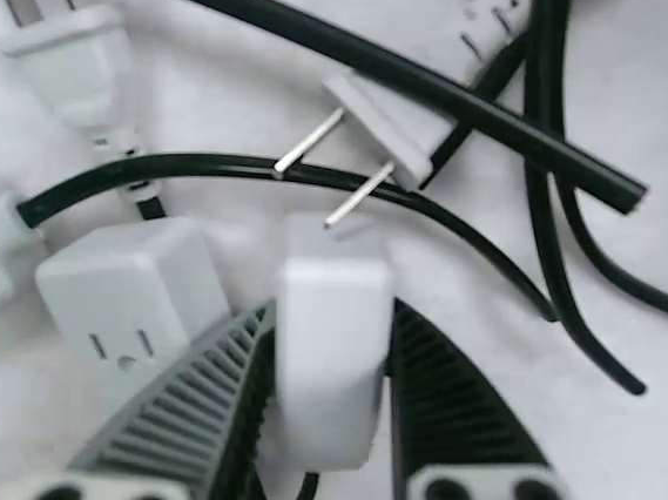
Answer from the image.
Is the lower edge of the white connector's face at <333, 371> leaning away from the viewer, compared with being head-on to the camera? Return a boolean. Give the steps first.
Normal (right, down, forward): [-0.01, 0.45, -0.89]
Result: True
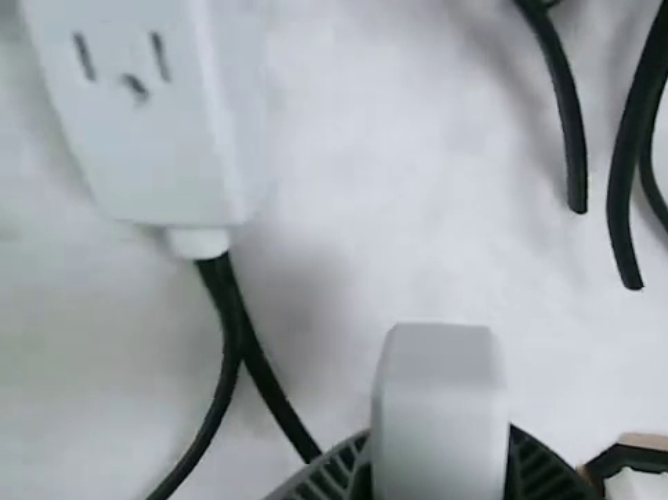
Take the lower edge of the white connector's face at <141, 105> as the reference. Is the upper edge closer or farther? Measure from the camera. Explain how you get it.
Normal (right, down, forward): [-0.05, 0.62, -0.78]
Result: Closer.
